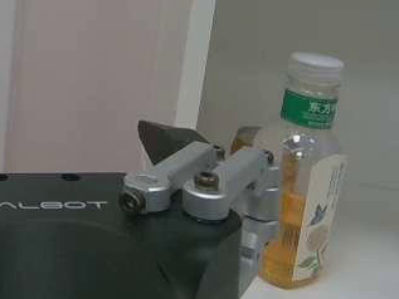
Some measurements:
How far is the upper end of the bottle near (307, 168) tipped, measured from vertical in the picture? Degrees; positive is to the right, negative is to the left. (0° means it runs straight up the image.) 3
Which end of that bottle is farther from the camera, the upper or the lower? lower
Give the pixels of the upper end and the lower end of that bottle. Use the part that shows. (313, 53) and (302, 293)
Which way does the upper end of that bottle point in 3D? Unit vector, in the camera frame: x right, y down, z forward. x=0.08, y=-0.96, z=-0.28
